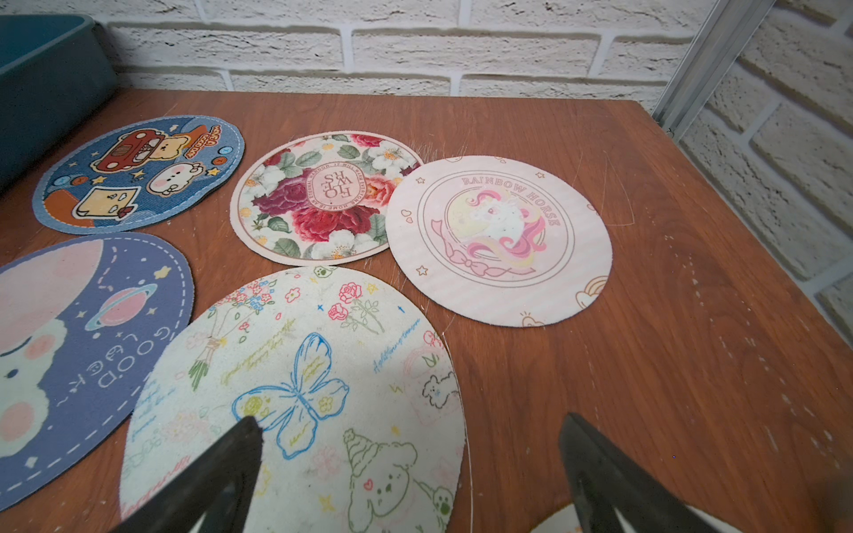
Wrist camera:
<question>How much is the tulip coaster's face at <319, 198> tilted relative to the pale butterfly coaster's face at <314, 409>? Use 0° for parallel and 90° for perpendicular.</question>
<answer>1 degree</answer>
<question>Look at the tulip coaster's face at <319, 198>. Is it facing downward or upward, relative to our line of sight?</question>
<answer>up</answer>
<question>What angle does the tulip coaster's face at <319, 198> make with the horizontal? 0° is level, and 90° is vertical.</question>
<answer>0 degrees</answer>
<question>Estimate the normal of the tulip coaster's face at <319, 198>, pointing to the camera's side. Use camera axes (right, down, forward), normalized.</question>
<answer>x=0.02, y=-0.62, z=-0.79</answer>
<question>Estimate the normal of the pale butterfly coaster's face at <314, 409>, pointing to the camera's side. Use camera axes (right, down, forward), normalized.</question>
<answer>x=0.02, y=-0.61, z=-0.79</answer>
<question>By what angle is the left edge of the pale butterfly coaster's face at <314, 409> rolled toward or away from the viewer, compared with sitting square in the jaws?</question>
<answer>1 degree away</answer>
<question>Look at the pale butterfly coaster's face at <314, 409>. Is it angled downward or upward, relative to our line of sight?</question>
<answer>up</answer>
